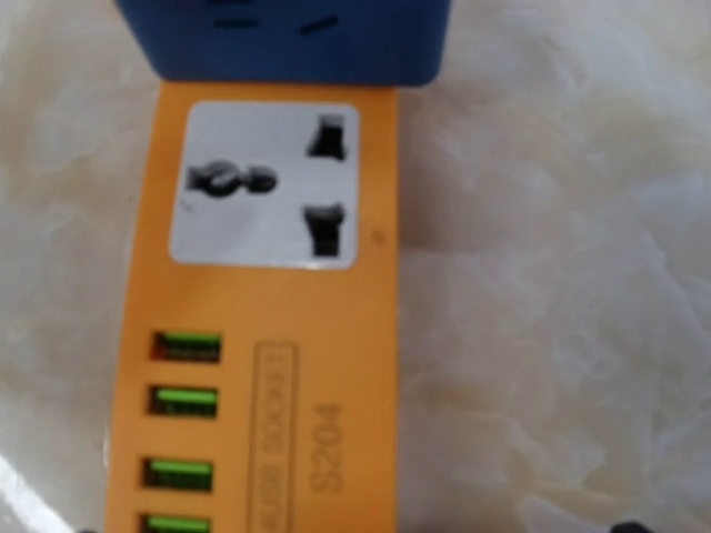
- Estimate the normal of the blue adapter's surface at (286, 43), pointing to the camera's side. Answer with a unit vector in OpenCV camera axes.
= x=-0.05, y=0.92, z=-0.38
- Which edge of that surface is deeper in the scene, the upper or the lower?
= lower
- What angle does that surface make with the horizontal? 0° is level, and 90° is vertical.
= 85°
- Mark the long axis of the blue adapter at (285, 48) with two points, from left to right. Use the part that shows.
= (119, 54) and (448, 50)
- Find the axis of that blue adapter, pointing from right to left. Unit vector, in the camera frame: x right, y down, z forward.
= x=-1.00, y=-0.04, z=0.06
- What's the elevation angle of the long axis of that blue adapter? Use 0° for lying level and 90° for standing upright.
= 3°
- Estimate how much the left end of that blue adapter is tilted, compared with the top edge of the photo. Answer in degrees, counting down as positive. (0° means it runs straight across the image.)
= 1
